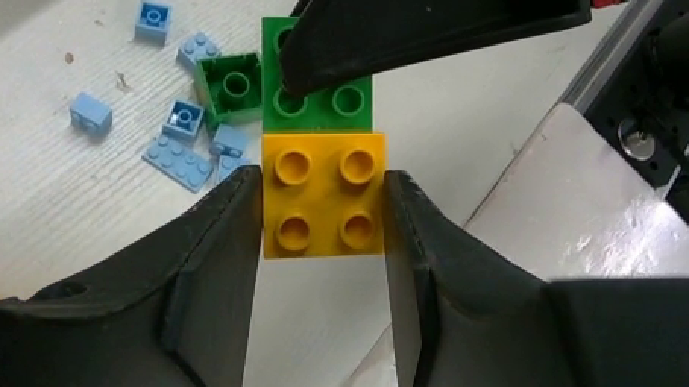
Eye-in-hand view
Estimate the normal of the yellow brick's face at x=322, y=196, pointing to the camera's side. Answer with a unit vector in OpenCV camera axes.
(0.11, 0.11, -0.99)

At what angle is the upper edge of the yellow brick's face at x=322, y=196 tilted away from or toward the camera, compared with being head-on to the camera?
7° toward the camera.

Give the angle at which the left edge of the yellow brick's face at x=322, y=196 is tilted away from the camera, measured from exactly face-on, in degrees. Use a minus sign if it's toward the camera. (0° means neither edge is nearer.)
-5

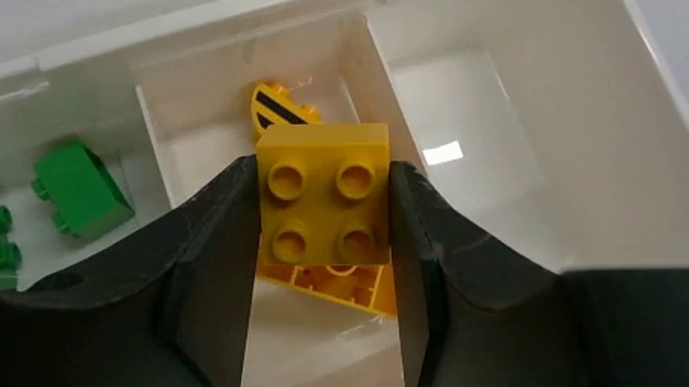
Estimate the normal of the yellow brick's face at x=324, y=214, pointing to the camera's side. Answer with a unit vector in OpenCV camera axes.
(-0.06, 0.30, -0.95)

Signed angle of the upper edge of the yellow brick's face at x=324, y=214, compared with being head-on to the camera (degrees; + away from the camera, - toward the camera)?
-20

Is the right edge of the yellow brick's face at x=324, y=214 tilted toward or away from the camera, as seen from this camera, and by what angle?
5° toward the camera.

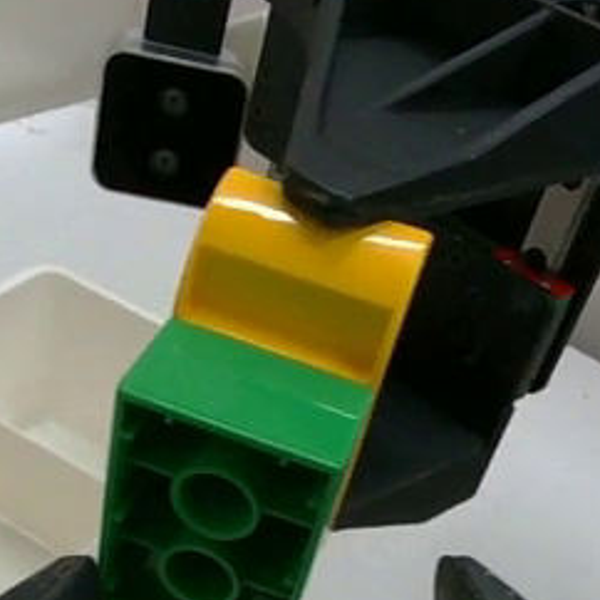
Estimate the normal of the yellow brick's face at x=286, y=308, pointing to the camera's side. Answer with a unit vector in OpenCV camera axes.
(-0.16, 0.34, -0.93)

